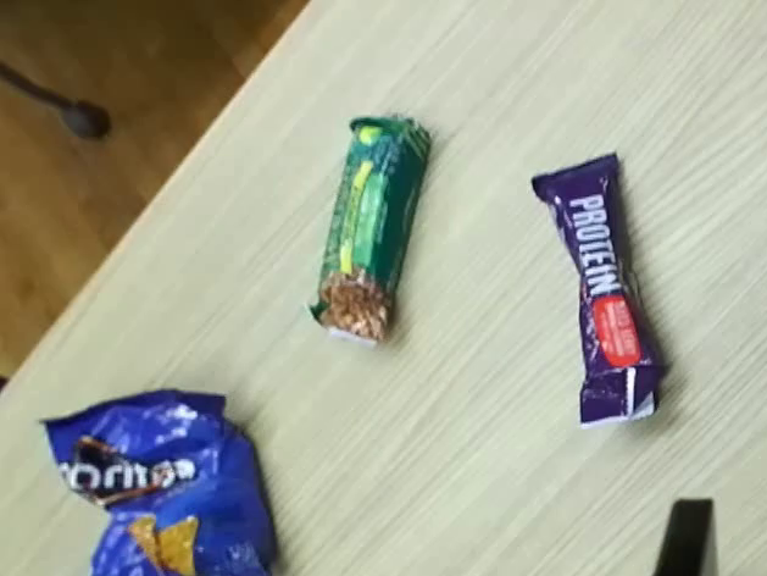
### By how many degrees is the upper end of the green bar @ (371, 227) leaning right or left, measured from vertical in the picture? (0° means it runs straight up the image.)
Right by 12 deg

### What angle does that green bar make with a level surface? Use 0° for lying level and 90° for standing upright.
1 deg

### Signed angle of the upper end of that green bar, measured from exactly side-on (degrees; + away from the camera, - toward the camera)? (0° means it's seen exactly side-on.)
6

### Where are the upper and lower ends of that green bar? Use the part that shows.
(395, 112) and (346, 339)

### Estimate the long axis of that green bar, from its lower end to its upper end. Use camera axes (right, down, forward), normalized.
[0.22, -0.97, 0.05]

